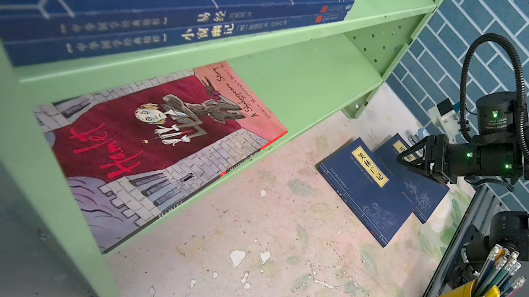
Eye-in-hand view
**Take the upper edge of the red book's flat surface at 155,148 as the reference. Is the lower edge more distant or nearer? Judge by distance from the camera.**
nearer

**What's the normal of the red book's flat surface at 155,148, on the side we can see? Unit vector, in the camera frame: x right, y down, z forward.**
(0.31, -0.53, -0.79)

